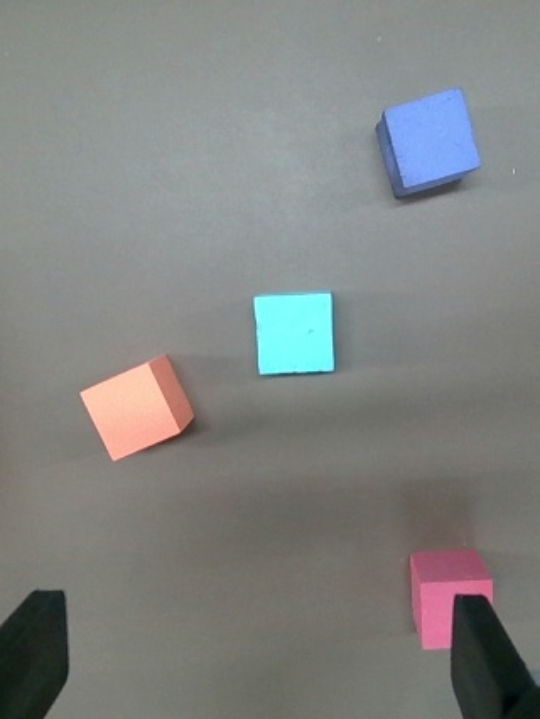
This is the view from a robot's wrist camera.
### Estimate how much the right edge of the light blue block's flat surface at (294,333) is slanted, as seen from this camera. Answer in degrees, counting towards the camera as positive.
-3

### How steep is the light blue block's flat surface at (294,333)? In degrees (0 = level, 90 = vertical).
5 degrees.

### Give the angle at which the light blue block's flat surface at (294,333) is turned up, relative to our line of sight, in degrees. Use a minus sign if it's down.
-4

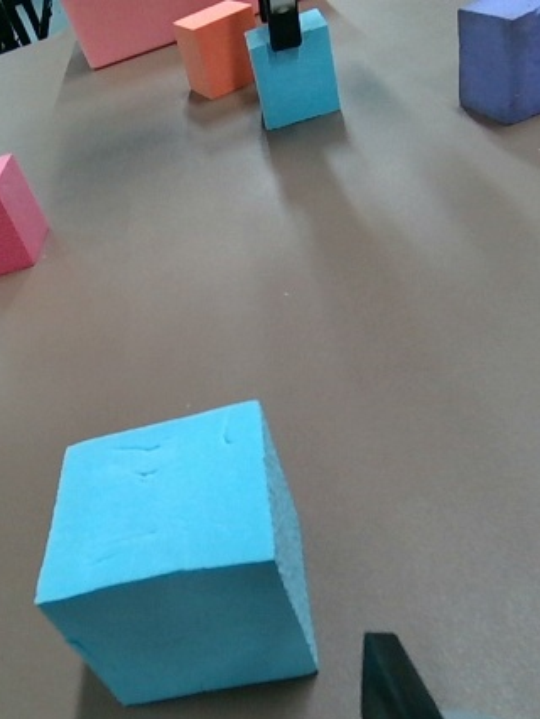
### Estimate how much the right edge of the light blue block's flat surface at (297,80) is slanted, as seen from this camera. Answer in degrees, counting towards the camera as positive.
-7

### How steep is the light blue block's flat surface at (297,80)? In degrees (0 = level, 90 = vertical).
89 degrees.

